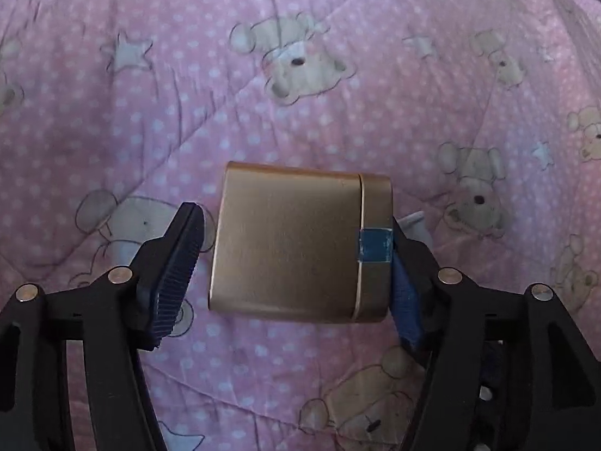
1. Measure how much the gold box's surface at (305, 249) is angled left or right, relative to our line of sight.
right by 2 degrees
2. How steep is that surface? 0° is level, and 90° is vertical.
15 degrees
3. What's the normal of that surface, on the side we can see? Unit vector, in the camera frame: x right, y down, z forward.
[0.02, -0.12, -0.99]
